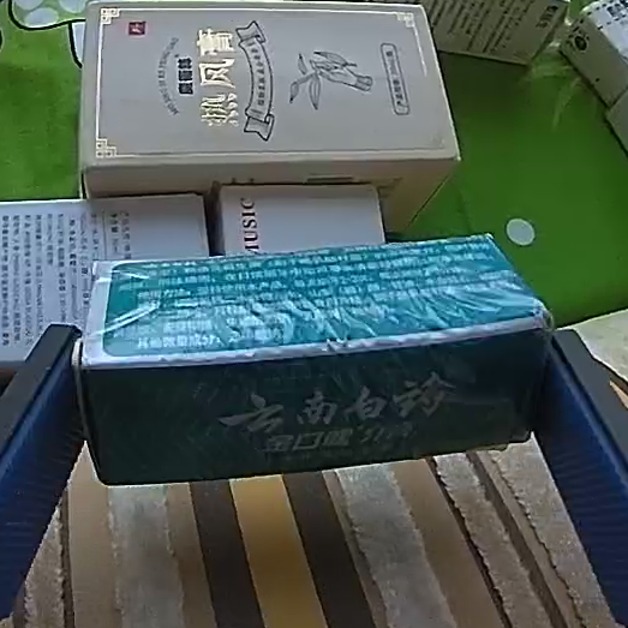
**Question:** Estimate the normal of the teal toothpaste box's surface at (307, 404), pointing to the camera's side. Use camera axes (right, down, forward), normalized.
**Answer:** [0.13, 0.50, -0.85]

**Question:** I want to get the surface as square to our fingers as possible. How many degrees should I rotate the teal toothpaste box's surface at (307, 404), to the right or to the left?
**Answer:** Turn it left by 7 degrees

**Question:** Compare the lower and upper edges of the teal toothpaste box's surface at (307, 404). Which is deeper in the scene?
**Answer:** Lower

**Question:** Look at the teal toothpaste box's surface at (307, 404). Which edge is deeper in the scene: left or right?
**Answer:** Right

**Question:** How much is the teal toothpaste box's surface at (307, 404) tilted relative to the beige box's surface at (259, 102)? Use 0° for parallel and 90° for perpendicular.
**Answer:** 46 degrees

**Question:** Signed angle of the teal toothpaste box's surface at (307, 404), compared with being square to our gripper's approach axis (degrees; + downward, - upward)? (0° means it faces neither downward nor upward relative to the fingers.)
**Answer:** 2

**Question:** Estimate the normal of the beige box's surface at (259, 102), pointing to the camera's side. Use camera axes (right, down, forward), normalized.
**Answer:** [0.19, -0.26, -0.95]

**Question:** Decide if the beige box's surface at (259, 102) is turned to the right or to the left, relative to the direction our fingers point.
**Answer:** Right

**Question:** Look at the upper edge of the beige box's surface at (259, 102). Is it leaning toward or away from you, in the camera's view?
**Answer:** Away

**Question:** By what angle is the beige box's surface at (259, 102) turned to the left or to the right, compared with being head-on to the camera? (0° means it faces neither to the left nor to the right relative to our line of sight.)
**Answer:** Right by 9 degrees

